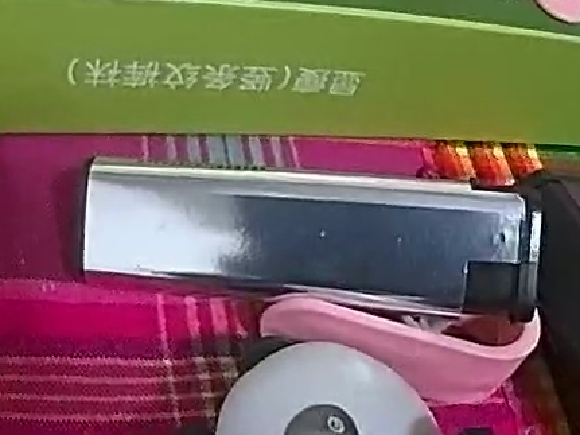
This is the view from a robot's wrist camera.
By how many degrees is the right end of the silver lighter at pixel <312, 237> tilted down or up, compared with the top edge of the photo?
Down by 8 degrees.
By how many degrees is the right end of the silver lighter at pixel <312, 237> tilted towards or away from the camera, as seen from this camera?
Towards the camera by 4 degrees.
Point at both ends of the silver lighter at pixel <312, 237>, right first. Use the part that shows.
<540, 268> and <83, 205>
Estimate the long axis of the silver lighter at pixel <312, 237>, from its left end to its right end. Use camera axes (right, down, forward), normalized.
x=0.99, y=0.13, z=-0.09
